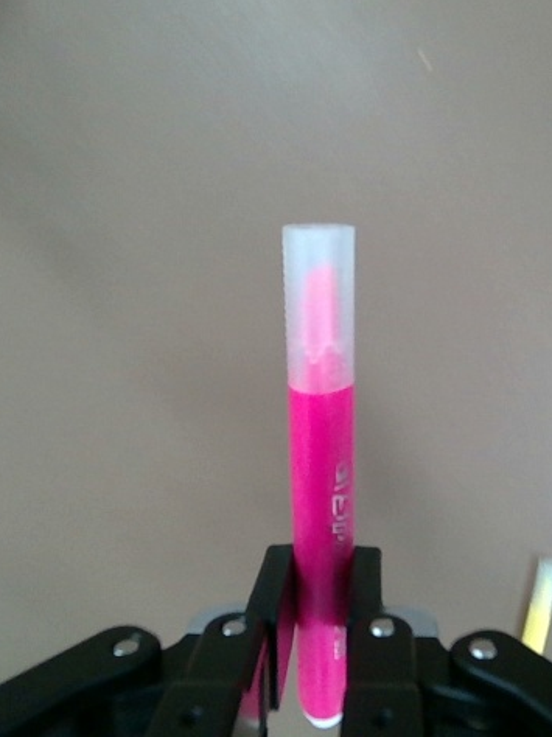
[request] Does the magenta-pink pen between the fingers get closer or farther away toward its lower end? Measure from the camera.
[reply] farther away
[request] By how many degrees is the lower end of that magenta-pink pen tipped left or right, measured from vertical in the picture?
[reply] 0°
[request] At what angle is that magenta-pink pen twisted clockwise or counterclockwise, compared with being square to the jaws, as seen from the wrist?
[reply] clockwise by 2°
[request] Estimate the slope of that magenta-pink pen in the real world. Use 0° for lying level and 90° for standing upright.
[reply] 0°
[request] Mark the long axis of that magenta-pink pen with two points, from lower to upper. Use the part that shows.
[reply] 321,727 and 321,224
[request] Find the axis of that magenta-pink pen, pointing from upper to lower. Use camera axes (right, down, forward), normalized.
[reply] (0.02, 0.97, 0.25)
